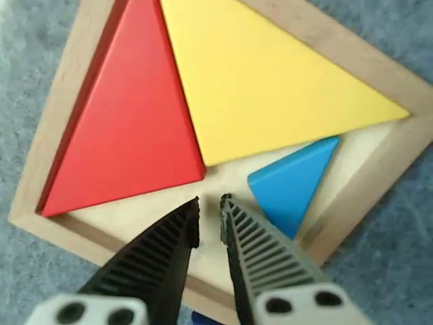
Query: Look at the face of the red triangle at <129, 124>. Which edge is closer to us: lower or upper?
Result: Upper
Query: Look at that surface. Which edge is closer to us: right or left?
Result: Right
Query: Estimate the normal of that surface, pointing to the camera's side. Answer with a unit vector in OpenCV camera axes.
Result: (-0.11, 0.32, -0.94)
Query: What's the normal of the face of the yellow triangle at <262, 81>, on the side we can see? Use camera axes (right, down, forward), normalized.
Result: (-0.08, 0.33, -0.94)
